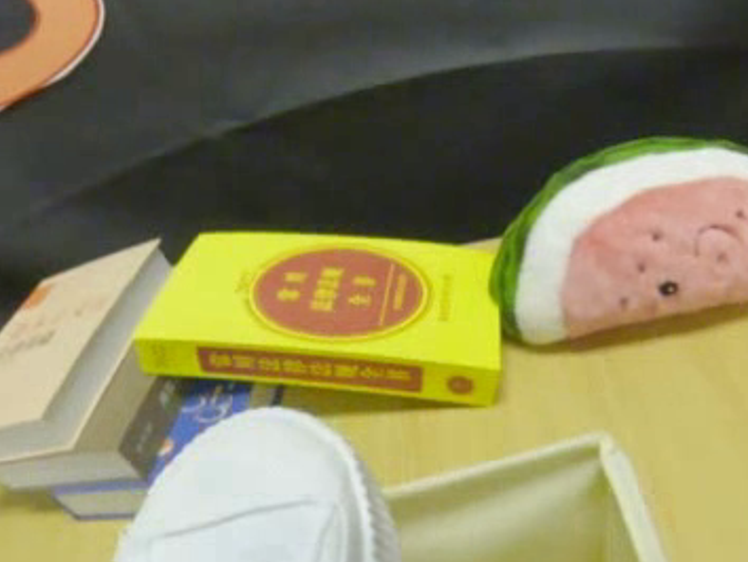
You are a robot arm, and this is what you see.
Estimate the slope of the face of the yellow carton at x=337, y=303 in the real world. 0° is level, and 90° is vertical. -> 23 degrees.
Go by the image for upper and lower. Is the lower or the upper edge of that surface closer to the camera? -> The lower edge.
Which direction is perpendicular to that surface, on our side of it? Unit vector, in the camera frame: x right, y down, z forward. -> x=0.00, y=-0.80, z=-0.60
